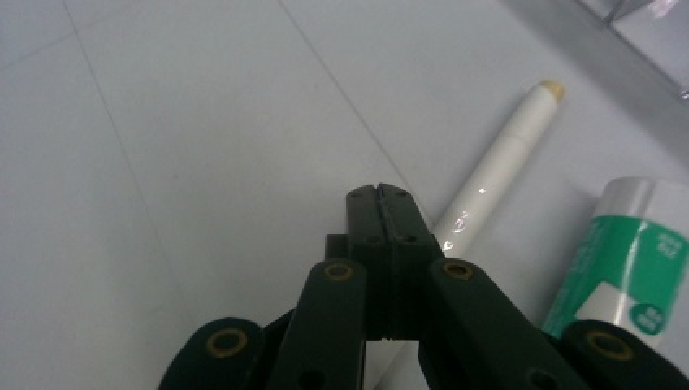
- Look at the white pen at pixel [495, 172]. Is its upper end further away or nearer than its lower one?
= Further away
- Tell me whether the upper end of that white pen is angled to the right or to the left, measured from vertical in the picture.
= Right
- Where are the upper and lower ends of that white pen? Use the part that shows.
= [555, 82] and [441, 252]
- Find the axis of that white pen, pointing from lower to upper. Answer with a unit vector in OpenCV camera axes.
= (0.59, -0.79, 0.16)
